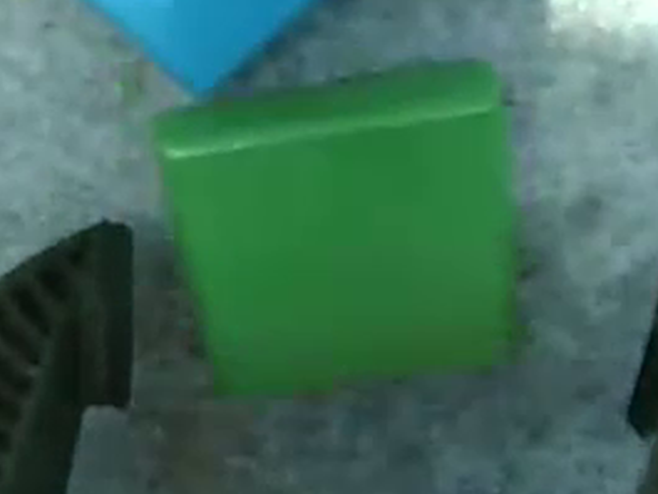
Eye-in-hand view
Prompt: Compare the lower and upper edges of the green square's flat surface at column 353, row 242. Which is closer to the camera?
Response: Upper

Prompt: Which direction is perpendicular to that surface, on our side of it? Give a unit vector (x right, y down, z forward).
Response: [0.09, 0.59, -0.81]

